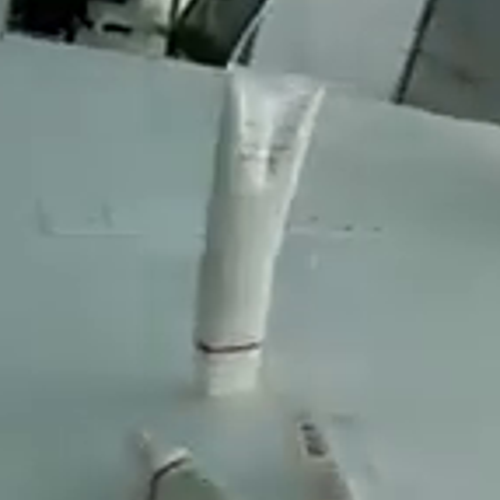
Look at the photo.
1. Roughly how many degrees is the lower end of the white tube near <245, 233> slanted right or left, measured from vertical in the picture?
left by 10°
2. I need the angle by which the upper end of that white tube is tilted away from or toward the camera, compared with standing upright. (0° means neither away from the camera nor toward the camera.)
away by 2°
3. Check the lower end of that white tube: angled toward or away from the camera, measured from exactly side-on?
away
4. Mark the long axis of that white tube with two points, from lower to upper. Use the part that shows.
<224, 396> and <280, 73>
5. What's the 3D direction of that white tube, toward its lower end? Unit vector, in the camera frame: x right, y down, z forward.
x=-0.18, y=0.91, z=0.37
